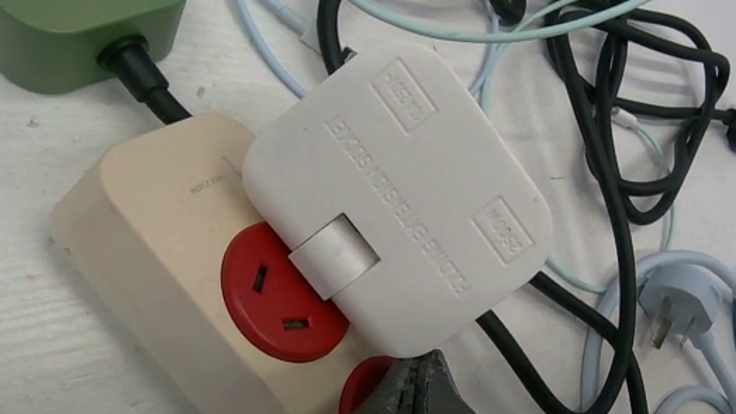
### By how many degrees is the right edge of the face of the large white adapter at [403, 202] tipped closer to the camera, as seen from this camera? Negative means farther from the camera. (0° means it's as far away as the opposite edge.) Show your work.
Normal (right, down, forward): (-0.15, 0.05, -0.99)
Result: 5

